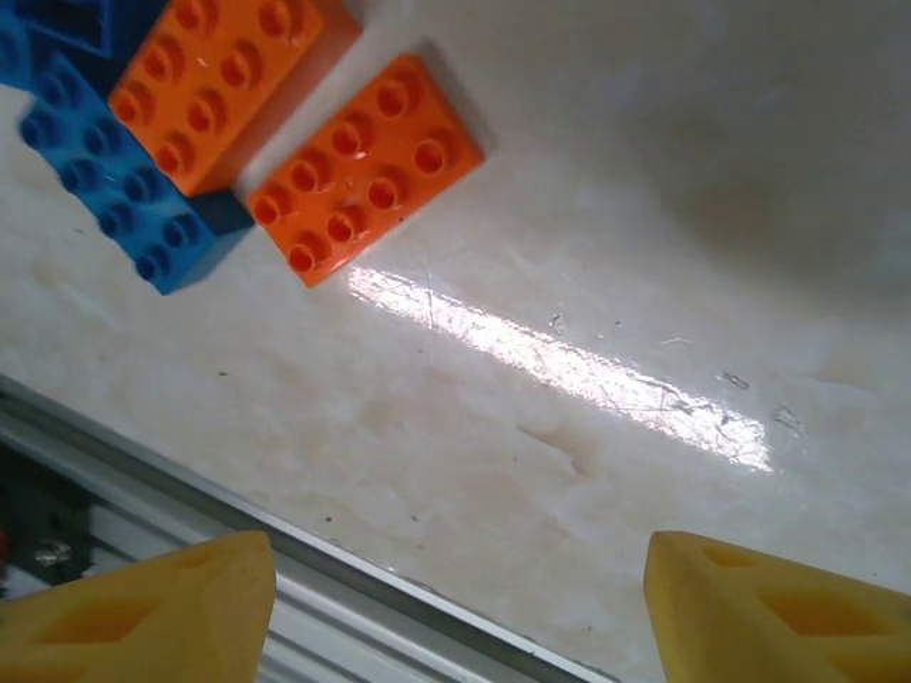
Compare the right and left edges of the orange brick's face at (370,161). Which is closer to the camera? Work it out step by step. Normal (right, down, forward): [-0.30, 0.39, -0.87]
Result: Right
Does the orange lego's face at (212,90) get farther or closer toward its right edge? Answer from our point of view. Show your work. Normal (right, down, forward): [-0.29, 0.38, -0.88]
Result: Closer
